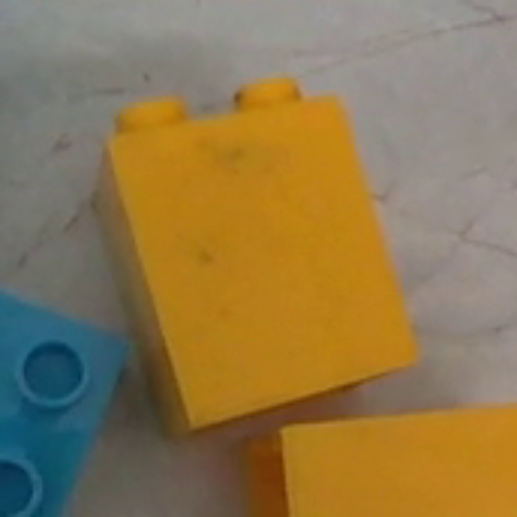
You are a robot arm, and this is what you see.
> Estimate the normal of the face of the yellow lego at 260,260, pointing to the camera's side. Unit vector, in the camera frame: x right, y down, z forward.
(0.17, -0.19, -0.97)
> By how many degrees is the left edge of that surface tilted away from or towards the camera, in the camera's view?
towards by 10°
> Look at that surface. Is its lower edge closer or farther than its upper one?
closer
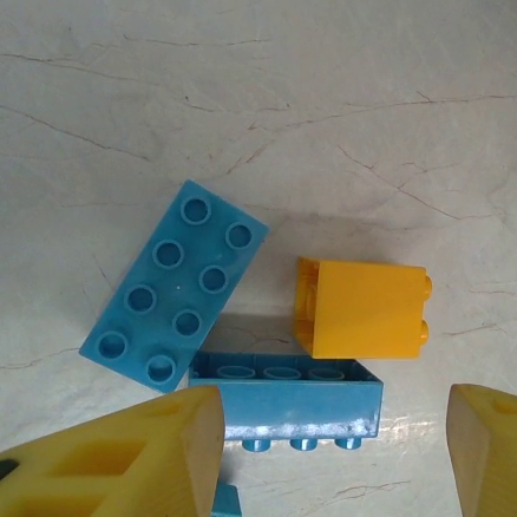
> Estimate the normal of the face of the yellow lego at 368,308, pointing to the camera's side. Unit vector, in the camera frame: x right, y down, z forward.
(0.13, 0.06, -0.99)
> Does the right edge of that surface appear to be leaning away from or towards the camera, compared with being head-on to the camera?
away
